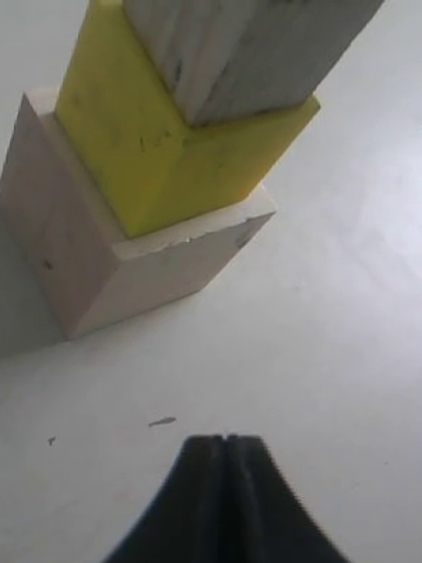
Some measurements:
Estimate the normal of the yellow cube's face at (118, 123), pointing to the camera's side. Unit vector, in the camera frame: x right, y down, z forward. [-0.76, 0.33, -0.56]
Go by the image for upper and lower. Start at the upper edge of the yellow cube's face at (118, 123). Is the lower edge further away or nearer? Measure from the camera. further away
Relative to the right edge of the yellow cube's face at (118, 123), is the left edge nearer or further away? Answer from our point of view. further away
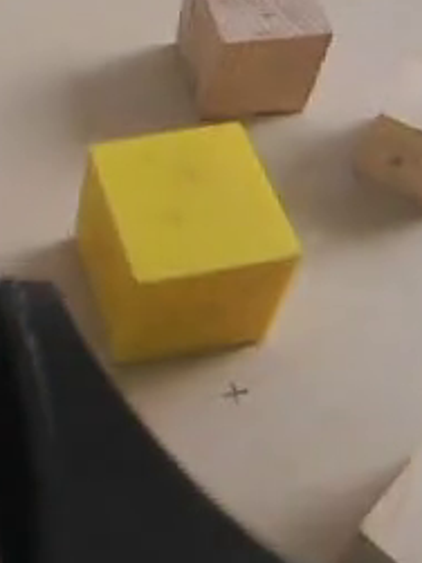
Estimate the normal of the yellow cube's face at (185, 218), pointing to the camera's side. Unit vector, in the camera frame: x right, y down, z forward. [0.19, -0.54, -0.82]
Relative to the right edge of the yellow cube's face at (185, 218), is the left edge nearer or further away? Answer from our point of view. nearer
